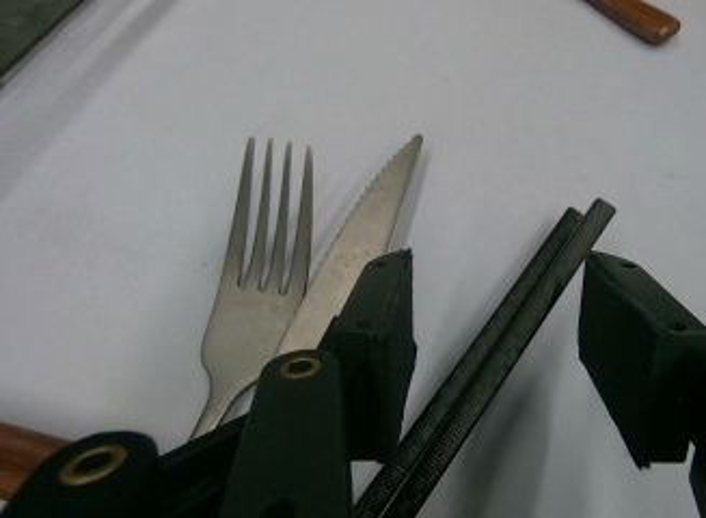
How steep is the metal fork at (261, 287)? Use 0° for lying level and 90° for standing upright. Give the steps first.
Ends: upper (316, 152); lower (201, 438)
Axis, lower to upper (right, down, forward): x=0.24, y=-0.84, z=0.48
Up: x=-0.13, y=-0.49, z=-0.86
Result: 2 deg.
